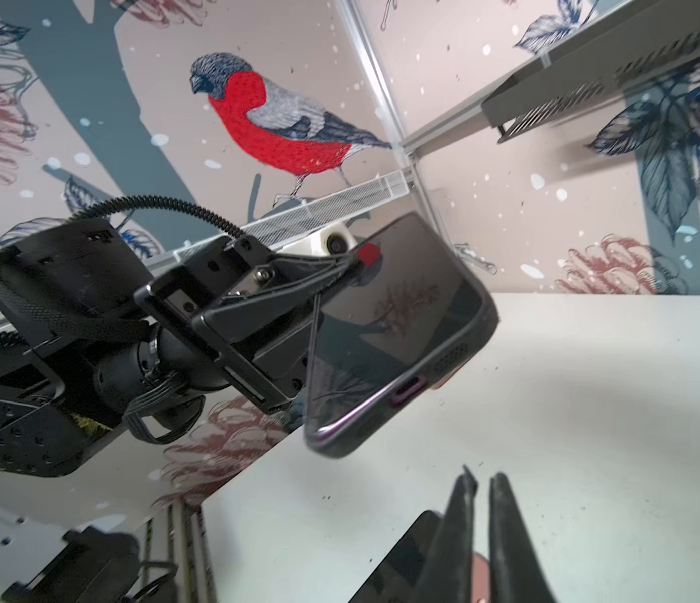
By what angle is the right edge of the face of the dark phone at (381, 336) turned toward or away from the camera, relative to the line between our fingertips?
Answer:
Toward the camera by 27 degrees.
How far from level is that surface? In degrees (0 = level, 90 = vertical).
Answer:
15 degrees.
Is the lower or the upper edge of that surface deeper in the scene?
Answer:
The upper edge.
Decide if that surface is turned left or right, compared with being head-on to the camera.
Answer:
Left.
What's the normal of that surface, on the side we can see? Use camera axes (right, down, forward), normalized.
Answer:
(-0.61, -0.72, -0.34)
